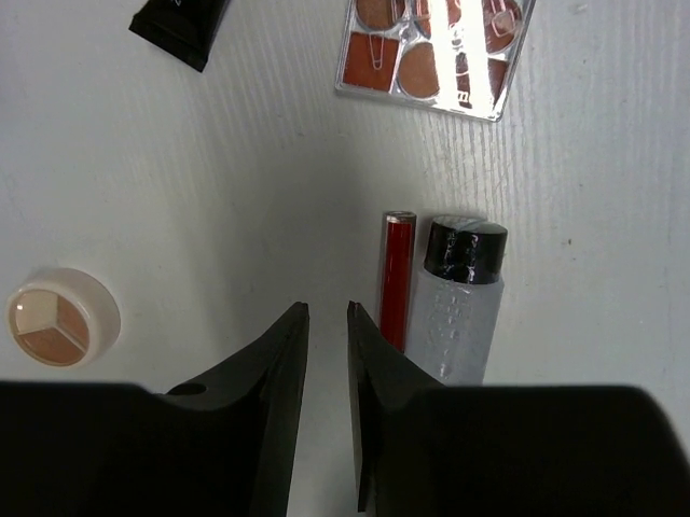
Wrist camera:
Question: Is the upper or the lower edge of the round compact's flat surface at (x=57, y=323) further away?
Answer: Lower.

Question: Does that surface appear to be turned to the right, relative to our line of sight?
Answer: No.

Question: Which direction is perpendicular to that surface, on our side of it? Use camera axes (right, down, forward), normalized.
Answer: [-0.15, 0.30, -0.94]

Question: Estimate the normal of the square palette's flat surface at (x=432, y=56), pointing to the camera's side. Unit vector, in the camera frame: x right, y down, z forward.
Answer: [-0.08, 0.26, -0.96]

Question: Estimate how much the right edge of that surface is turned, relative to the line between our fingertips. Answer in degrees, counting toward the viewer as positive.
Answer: 4

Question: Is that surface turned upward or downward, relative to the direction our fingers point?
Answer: Up.

